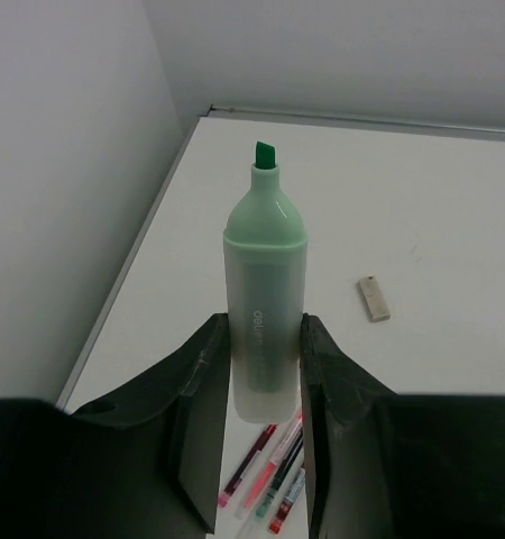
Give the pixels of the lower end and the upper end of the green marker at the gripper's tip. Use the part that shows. (263, 422) and (266, 143)
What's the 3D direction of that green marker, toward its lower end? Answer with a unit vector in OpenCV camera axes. x=0.00, y=0.86, z=0.51
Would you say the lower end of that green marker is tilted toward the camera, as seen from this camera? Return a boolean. false
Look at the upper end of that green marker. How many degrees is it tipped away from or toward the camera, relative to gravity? away from the camera by 24 degrees
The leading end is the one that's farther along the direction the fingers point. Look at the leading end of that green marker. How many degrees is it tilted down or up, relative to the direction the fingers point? up by 70 degrees
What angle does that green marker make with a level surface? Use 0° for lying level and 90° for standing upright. 64 degrees
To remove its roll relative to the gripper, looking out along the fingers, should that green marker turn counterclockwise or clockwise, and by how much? turn it counterclockwise by 2 degrees
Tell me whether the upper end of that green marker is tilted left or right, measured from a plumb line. right
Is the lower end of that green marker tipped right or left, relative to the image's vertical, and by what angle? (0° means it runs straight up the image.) left by 1 degree
